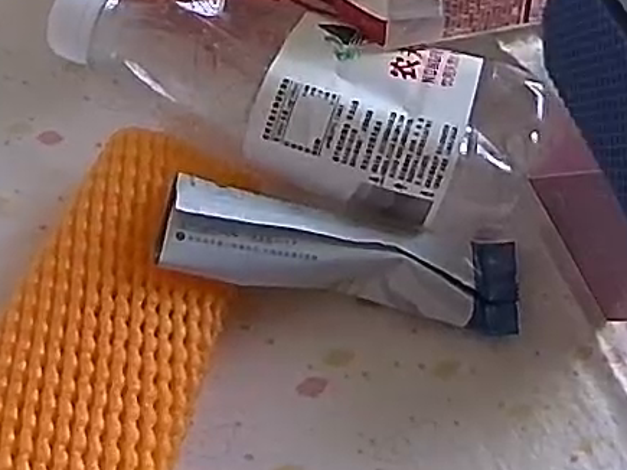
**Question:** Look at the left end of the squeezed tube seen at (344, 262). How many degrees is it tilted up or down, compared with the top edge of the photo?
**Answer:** 12° up

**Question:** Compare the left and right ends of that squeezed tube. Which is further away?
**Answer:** The right end

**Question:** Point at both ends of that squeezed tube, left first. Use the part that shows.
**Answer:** (162, 215) and (529, 295)

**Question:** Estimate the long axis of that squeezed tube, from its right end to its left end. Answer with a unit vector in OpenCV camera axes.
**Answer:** [-0.91, -0.25, -0.34]

